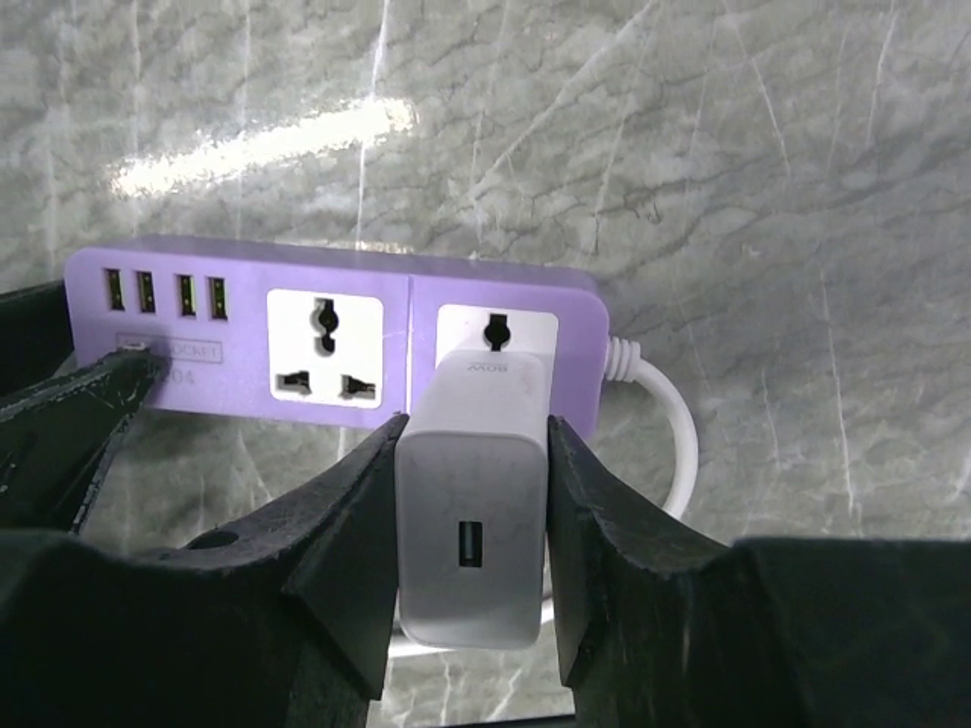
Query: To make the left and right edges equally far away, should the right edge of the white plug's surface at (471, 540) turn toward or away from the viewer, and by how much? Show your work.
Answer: Normal (right, down, forward): (-0.07, 0.22, -0.97)
Result: turn it away from the viewer by 6 deg
